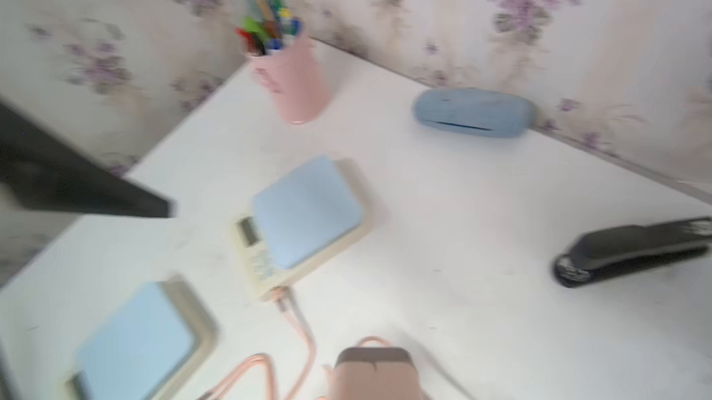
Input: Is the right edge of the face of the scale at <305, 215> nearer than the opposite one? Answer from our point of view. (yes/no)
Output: yes
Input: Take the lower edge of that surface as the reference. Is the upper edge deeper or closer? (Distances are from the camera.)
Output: deeper
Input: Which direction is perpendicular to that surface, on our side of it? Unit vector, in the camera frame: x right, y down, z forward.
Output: x=-0.26, y=-0.54, z=-0.80
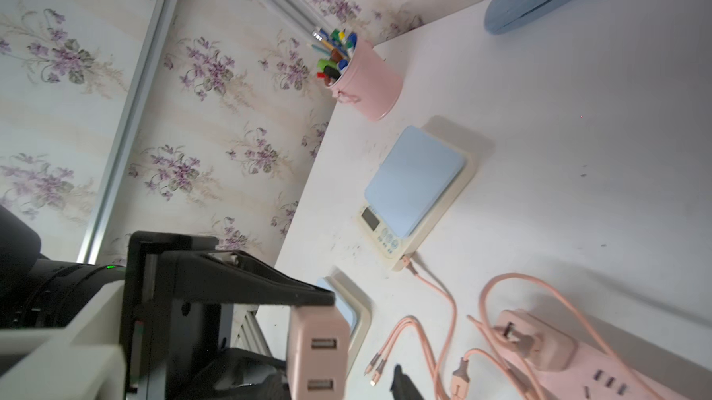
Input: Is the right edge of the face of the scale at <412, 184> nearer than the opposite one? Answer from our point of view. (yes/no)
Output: yes
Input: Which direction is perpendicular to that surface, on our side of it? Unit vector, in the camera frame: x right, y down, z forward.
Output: x=-0.74, y=-0.32, z=-0.60
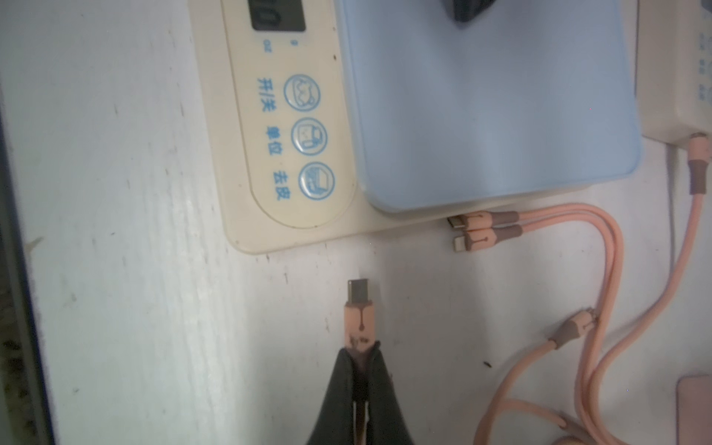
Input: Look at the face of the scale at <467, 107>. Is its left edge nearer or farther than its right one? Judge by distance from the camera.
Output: nearer
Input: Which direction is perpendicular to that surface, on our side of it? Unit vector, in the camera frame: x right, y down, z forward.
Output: x=0.24, y=0.01, z=-0.97
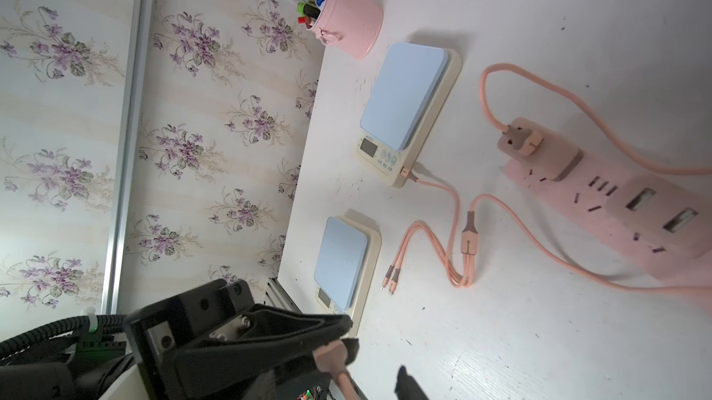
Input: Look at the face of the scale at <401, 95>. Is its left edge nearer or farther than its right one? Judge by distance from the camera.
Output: farther
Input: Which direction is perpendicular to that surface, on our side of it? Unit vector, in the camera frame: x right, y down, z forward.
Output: x=-0.80, y=-0.18, z=-0.58
